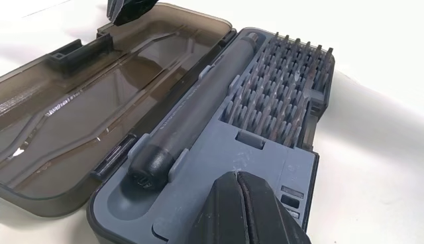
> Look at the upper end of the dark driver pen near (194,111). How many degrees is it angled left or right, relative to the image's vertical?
right by 37°
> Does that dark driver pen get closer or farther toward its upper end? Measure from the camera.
farther
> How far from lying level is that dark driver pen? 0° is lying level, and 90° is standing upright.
2°
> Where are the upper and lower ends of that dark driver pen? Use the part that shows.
(254,32) and (138,184)
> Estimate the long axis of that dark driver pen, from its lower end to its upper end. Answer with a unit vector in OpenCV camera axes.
[0.36, -0.55, 0.75]
